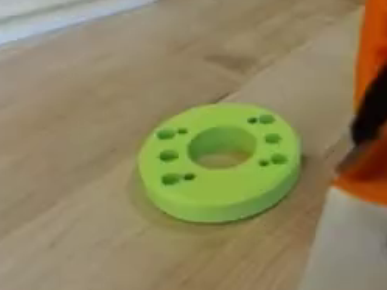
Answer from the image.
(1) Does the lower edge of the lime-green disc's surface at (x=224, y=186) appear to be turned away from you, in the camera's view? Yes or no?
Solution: no
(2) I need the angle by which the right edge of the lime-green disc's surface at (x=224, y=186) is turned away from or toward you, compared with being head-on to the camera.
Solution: toward me by 8 degrees
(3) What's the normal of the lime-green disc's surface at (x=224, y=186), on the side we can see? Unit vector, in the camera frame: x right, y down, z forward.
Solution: [-0.12, -0.72, -0.68]
